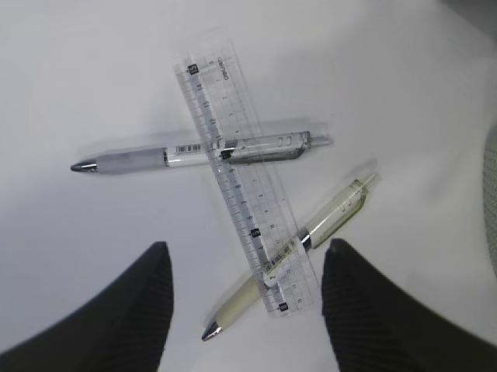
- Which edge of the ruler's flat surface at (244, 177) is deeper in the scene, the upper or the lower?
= The lower edge
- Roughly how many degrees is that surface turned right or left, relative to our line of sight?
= 1 degree right
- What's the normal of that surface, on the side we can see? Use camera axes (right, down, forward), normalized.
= (0.03, 0.19, -0.98)
